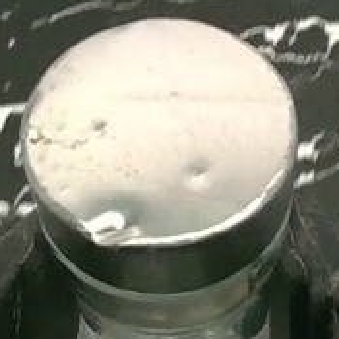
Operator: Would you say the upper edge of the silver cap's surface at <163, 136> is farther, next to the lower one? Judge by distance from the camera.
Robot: yes
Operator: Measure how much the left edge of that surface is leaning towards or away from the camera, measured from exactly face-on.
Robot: 7 degrees away
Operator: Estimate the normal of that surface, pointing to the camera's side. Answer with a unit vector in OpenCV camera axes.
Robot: x=-0.10, y=-0.45, z=-0.89
